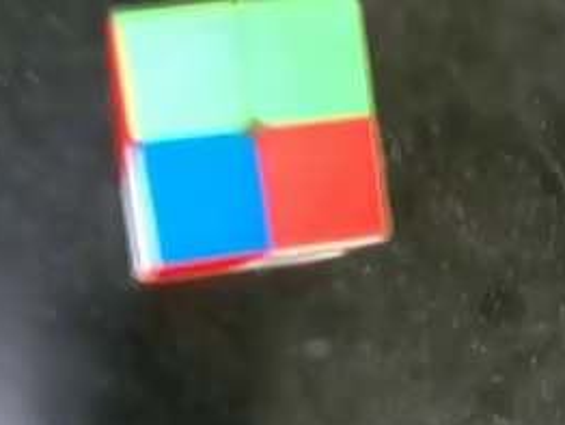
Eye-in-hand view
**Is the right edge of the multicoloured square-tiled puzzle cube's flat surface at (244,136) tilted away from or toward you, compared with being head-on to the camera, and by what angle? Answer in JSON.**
{"direction": "away", "degrees": 11}

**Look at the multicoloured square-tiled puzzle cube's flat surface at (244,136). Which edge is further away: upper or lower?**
upper

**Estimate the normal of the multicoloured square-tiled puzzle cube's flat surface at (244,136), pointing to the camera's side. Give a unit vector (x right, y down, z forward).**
x=0.24, y=-0.18, z=-0.95

